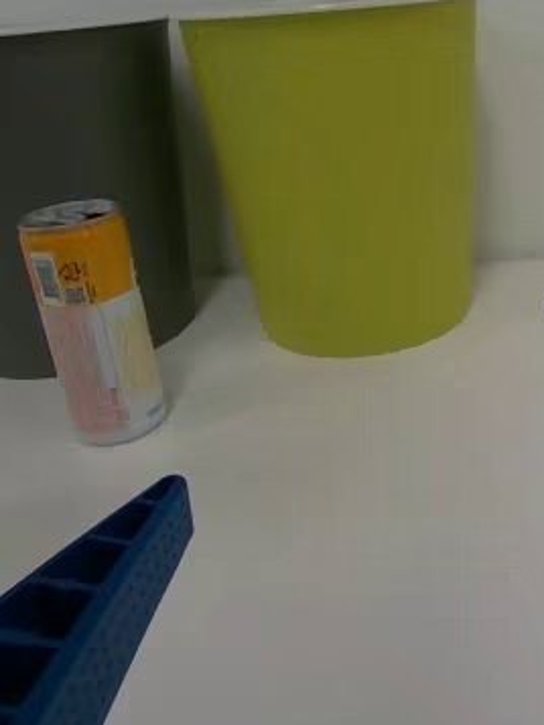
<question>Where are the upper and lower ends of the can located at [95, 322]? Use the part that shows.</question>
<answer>[67, 202] and [124, 441]</answer>
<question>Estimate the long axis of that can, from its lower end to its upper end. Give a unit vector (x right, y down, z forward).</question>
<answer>(-0.15, -0.89, -0.42)</answer>
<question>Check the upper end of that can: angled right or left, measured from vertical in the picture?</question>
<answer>Left.</answer>
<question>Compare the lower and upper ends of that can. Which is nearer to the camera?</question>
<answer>The upper end.</answer>
